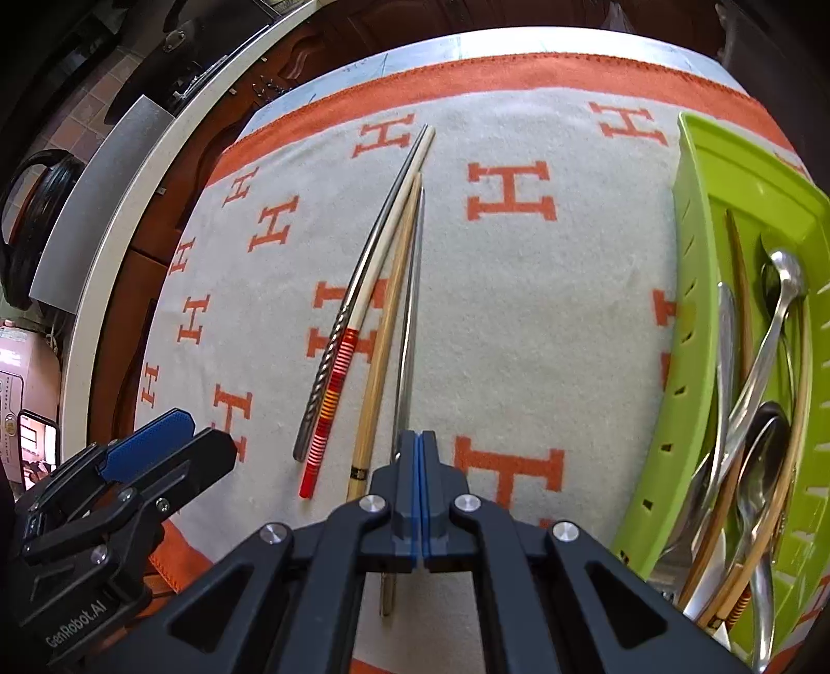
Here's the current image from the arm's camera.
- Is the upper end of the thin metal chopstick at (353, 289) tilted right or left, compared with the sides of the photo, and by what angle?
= Right by 21 degrees
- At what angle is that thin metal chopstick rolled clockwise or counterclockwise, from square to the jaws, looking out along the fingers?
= Clockwise by 18 degrees
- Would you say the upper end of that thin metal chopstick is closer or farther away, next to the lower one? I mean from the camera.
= Farther away
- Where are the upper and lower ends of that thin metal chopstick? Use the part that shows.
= (426, 125) and (297, 461)
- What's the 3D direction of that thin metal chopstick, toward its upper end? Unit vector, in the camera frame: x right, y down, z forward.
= (0.30, -0.93, 0.20)
